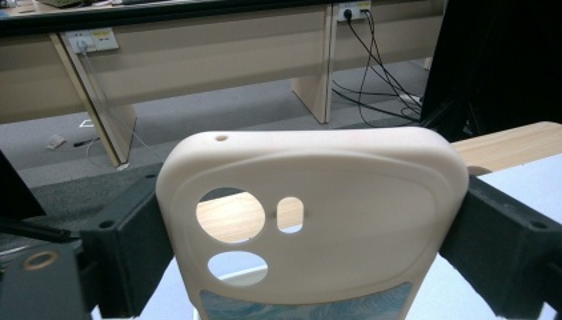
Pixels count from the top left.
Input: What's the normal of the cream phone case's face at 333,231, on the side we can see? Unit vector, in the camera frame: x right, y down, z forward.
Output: (0.02, 0.43, -0.90)
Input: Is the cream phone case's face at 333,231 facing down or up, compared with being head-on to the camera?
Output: Down.
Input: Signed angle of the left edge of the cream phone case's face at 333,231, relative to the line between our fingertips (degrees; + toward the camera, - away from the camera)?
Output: 1
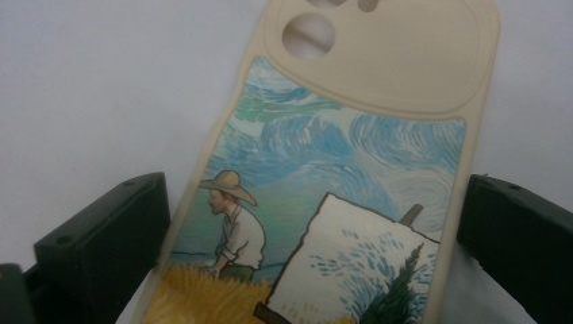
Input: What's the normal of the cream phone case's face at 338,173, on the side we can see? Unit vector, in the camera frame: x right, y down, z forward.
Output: (-0.03, -0.24, -0.97)
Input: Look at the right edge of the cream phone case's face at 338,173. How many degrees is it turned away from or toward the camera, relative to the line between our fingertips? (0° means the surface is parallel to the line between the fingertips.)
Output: 2° toward.
